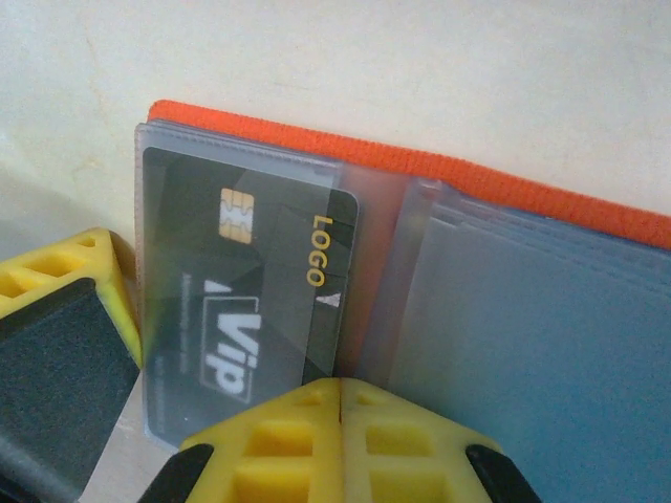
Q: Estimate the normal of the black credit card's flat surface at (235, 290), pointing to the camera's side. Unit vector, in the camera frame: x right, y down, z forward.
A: x=-0.38, y=0.26, z=-0.89
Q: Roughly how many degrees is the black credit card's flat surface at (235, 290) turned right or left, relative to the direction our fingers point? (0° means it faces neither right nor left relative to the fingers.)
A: 22 degrees left
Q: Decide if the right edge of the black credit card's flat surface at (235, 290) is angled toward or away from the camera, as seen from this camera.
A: toward
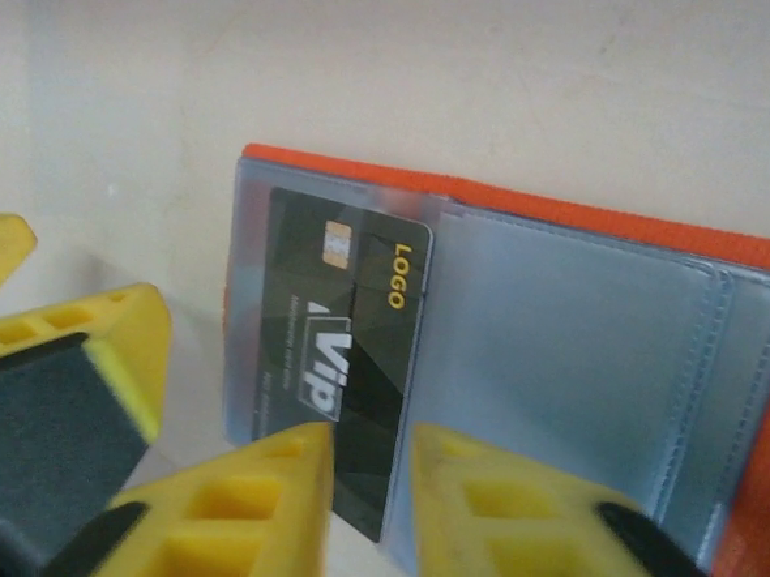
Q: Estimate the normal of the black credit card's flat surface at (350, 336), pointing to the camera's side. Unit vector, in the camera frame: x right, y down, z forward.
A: x=-0.58, y=0.15, z=-0.80
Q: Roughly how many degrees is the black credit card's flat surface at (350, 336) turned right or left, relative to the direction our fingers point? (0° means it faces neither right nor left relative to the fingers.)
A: 39 degrees left
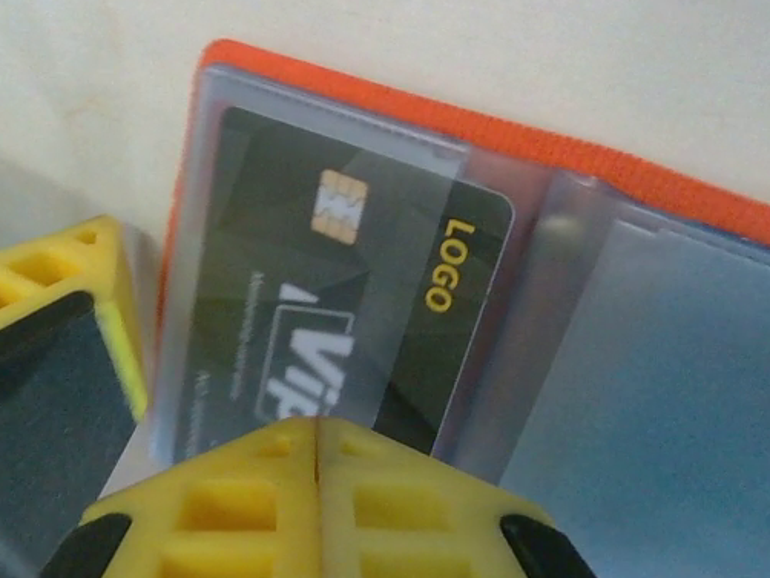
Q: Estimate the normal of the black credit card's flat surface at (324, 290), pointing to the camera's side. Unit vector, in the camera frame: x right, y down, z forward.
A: x=-0.42, y=0.29, z=-0.86
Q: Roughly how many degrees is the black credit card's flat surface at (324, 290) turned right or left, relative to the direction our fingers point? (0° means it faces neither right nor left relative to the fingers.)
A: 32 degrees left
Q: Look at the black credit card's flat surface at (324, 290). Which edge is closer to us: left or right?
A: right
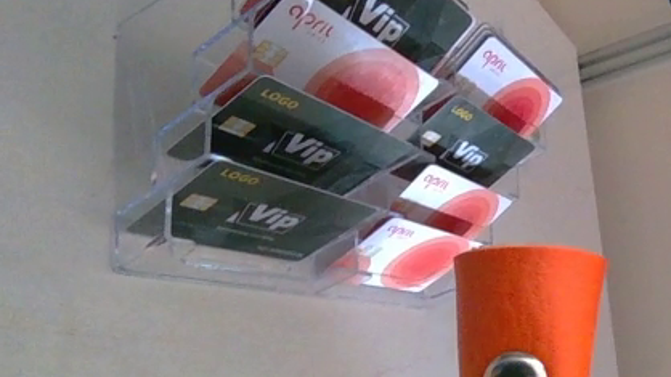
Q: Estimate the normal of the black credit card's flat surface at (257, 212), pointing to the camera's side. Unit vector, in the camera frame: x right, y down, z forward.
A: x=0.24, y=0.83, z=-0.50
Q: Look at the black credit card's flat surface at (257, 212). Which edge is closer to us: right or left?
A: left
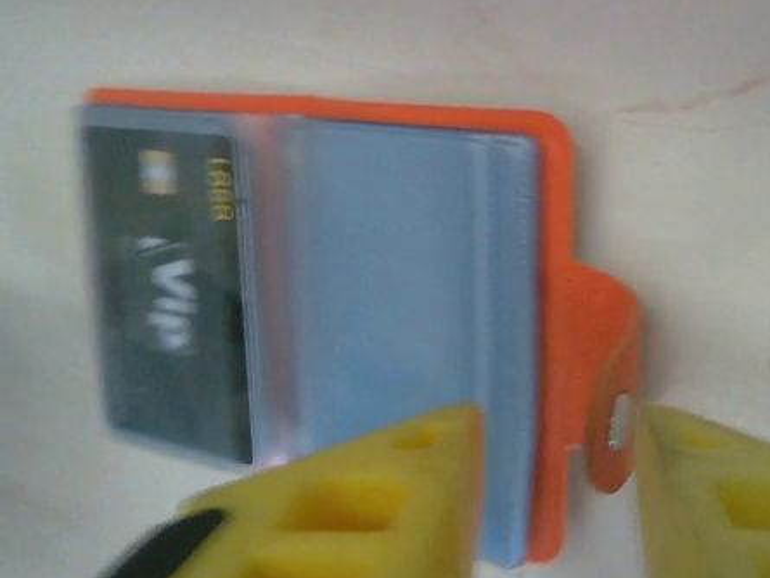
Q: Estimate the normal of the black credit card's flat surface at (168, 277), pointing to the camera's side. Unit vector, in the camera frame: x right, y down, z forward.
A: x=-0.57, y=0.27, z=-0.78
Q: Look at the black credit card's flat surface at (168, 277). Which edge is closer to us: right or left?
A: right
